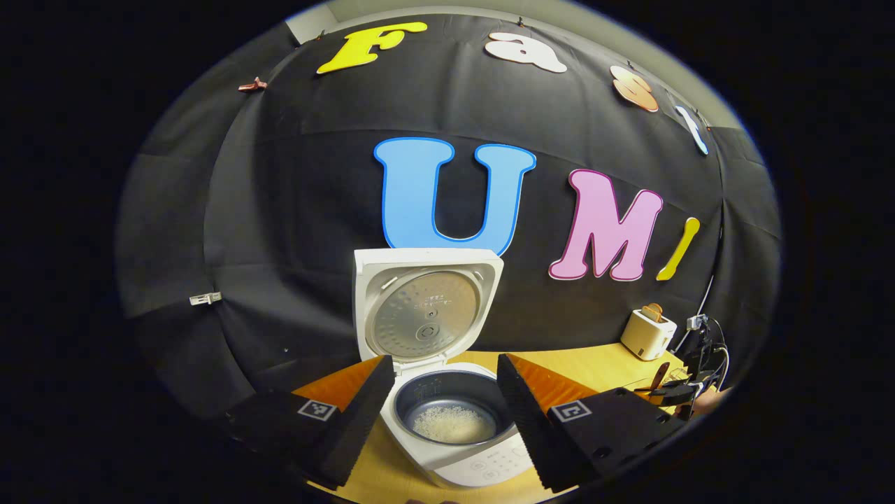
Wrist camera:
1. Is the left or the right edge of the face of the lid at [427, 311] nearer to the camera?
left
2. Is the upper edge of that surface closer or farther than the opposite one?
closer
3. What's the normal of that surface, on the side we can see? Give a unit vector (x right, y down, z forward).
x=0.52, y=0.34, z=-0.78
